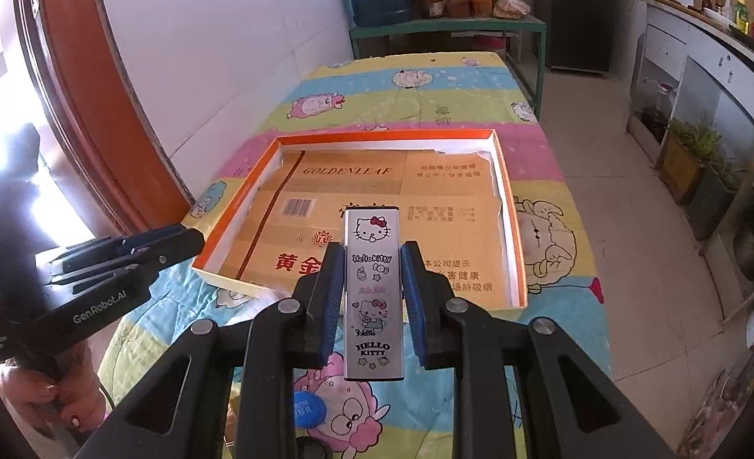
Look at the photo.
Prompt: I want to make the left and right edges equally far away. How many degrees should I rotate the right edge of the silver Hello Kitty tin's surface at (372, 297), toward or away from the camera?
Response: Turn it away from the camera by 2 degrees.

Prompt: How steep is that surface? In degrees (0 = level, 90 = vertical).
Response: 23 degrees.

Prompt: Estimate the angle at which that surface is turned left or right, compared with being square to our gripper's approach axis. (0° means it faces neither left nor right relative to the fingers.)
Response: Left by 2 degrees.

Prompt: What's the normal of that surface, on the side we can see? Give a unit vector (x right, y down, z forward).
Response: x=-0.02, y=-0.31, z=-0.95

